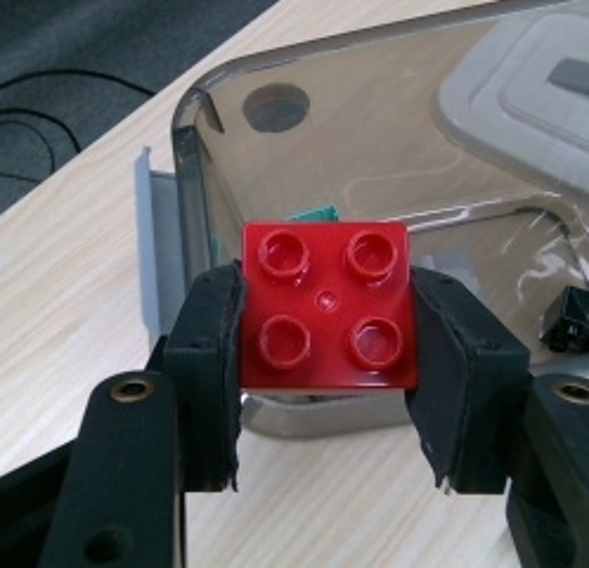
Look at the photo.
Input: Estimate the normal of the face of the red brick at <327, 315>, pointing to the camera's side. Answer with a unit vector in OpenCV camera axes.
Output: x=0.04, y=-0.28, z=-0.96
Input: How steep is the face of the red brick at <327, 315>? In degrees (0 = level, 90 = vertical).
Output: 12°.
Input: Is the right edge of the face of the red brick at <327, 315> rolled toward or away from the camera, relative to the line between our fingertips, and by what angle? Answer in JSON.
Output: {"direction": "none", "degrees": 0}
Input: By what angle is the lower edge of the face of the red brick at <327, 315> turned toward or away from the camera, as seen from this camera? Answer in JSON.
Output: {"direction": "toward", "degrees": 13}
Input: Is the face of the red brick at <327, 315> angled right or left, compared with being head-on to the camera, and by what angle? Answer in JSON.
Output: {"direction": "right", "degrees": 6}
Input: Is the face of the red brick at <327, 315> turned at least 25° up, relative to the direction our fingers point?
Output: Yes.
